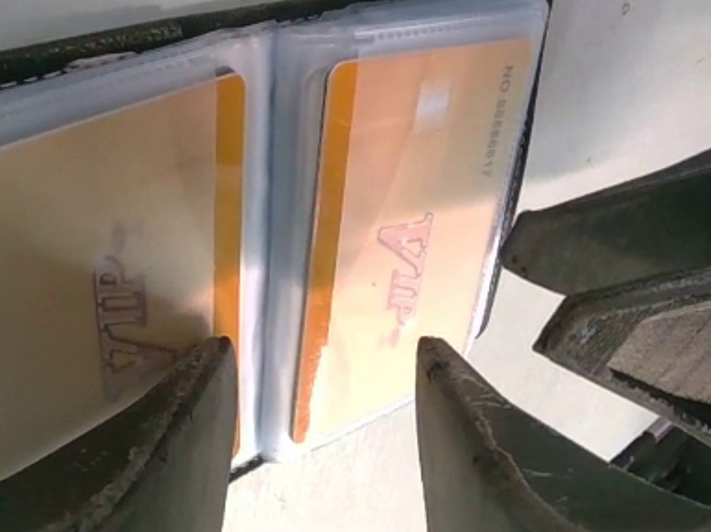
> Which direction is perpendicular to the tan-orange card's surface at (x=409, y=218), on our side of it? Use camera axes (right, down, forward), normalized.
[0.65, 0.44, -0.62]
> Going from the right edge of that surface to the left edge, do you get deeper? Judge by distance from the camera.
no
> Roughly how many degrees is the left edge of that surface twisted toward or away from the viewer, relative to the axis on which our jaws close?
toward by 39°
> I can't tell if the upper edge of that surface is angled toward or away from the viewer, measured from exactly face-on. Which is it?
toward
